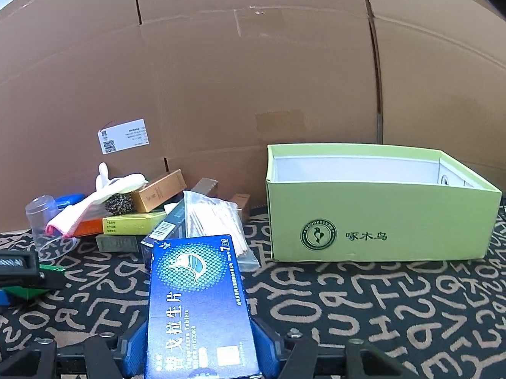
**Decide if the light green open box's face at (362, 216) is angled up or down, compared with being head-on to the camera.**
down

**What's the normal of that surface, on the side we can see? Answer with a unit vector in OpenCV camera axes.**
x=-0.06, y=0.37, z=-0.93

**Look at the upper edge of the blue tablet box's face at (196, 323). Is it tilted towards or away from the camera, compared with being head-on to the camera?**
away from the camera

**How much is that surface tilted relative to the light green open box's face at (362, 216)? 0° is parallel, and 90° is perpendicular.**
84°

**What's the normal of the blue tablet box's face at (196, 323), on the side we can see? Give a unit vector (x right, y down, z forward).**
x=0.03, y=-0.88, z=-0.47

